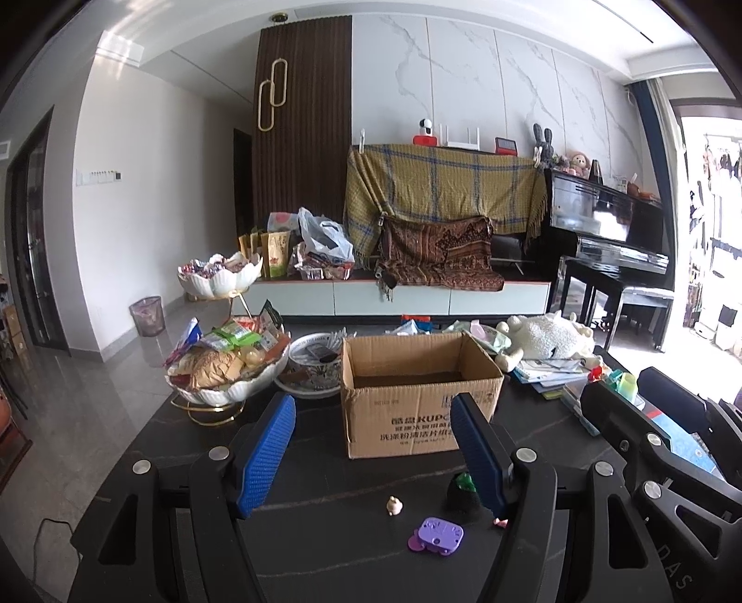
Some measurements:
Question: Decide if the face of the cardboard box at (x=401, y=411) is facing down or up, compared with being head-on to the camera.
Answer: down

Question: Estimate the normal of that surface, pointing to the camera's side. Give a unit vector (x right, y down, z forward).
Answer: (0.06, 0.37, -0.93)

